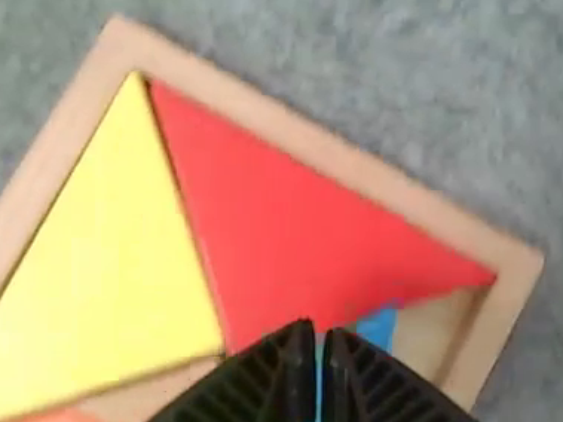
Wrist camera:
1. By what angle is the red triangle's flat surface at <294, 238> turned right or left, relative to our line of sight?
3° right
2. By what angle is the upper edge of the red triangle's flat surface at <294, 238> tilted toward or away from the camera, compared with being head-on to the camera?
1° away from the camera
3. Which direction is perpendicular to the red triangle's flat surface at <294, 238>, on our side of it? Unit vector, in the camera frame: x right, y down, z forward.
(0.04, -0.06, -1.00)
